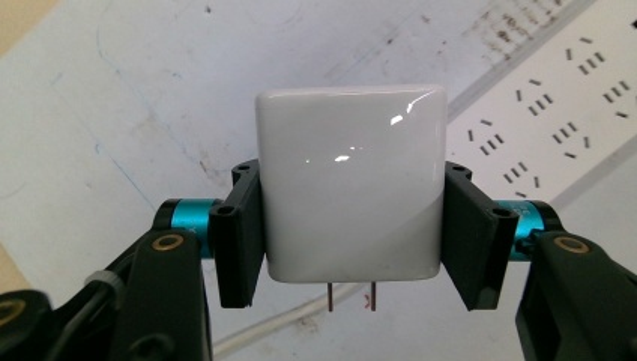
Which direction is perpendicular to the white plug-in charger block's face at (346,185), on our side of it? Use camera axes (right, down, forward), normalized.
[-0.03, 0.21, -0.98]
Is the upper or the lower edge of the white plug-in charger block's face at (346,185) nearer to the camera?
The upper edge
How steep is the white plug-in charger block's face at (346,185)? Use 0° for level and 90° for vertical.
12 degrees
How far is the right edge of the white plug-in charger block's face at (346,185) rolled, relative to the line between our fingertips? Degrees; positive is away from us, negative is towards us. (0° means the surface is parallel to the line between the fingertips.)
-2
